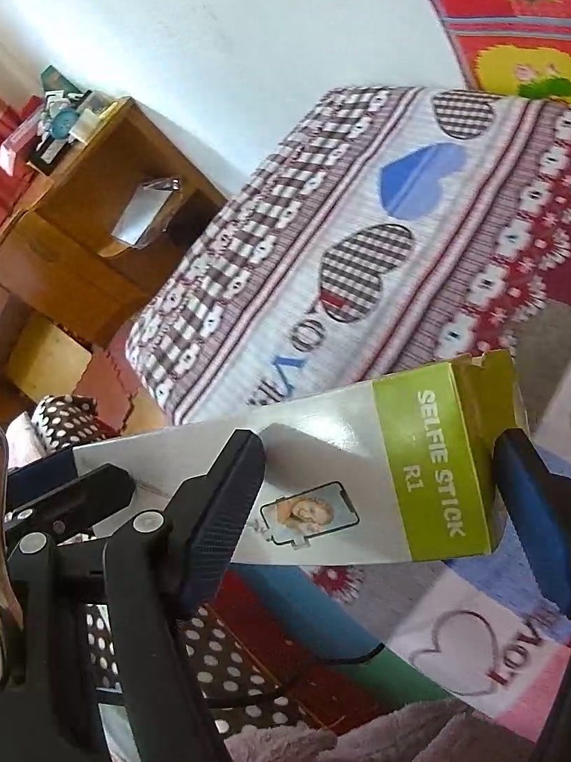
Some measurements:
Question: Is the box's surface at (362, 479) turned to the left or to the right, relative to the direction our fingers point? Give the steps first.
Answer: Normal (right, down, forward): x=-0.56, y=0.05, z=-0.83
Fingers: x=0.21, y=-0.38, z=0.90
Result: to the left

